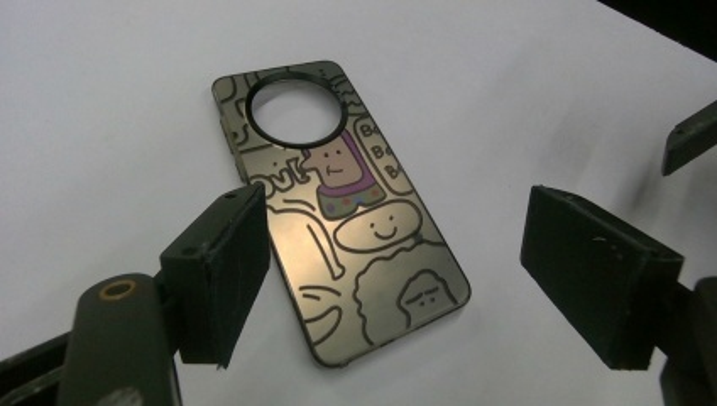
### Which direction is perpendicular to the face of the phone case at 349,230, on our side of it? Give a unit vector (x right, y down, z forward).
x=0.18, y=-0.49, z=-0.85

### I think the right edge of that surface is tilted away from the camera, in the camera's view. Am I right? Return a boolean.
True

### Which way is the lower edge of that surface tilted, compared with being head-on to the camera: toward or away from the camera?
Toward the camera.

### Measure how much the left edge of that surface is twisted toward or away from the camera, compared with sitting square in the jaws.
Toward the camera by 10°.

